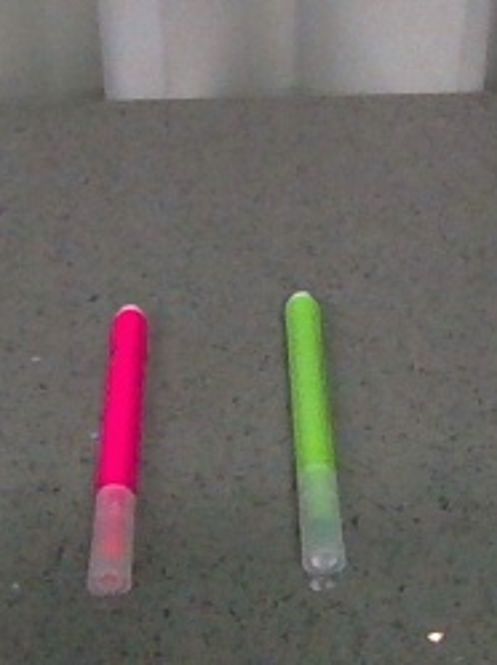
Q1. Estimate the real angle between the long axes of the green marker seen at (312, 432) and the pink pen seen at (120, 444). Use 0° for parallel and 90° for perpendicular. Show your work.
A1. Ends: upper (300, 292); lower (326, 585)
Axis, lower to upper (right, down, forward): (-0.02, -0.74, 0.67)
Other ends: upper (130, 305); lower (109, 594)
Other axis, lower to upper: (-0.03, -0.74, 0.67)
Result: 1°

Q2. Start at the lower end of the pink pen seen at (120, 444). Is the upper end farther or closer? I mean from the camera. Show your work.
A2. Ends: upper (130, 305); lower (109, 594)
Axis, lower to upper (right, down, forward): (-0.03, -0.74, 0.67)
Result: farther

